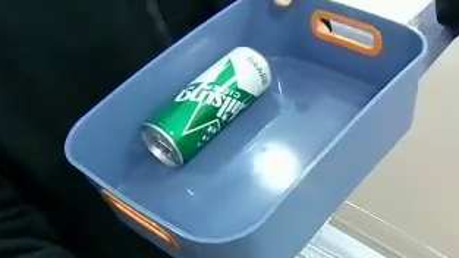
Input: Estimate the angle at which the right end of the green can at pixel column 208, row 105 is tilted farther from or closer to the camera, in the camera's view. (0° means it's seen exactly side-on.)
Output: 23 deg farther.
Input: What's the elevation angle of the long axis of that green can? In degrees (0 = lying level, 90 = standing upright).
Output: 2 deg.
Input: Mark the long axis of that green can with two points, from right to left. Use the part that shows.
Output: column 263, row 57 and column 154, row 155
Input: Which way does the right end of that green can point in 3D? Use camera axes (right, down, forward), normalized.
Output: (0.66, -0.64, 0.39)
